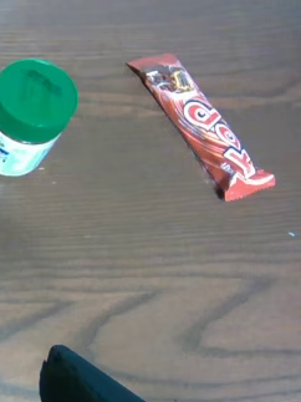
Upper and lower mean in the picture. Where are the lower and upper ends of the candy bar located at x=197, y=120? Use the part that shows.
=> x=250, y=195 and x=147, y=48
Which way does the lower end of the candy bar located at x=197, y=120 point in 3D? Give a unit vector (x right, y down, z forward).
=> (0.43, 0.86, -0.29)
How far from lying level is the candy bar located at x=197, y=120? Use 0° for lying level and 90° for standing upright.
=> 5°
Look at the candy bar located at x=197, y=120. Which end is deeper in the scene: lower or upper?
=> upper
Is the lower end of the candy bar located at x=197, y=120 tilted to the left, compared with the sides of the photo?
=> no
